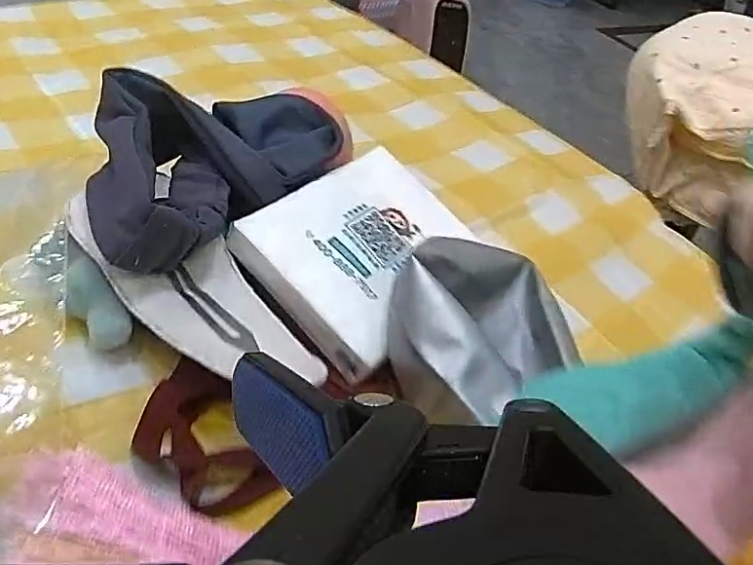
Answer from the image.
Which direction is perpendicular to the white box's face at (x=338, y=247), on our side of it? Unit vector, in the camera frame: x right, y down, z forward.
[0.44, -0.61, -0.66]
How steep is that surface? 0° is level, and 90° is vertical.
14 deg
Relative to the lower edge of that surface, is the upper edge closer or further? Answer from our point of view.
further
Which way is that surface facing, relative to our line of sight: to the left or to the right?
to the right
